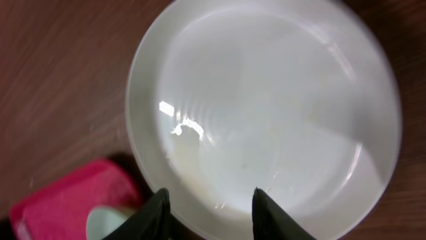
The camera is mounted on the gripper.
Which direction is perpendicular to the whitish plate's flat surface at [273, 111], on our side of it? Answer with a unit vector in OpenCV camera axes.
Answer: (-0.42, 0.25, -0.87)
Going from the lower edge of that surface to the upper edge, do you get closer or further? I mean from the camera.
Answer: closer
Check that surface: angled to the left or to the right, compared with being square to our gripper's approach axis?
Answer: left
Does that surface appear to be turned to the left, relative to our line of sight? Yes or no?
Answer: yes
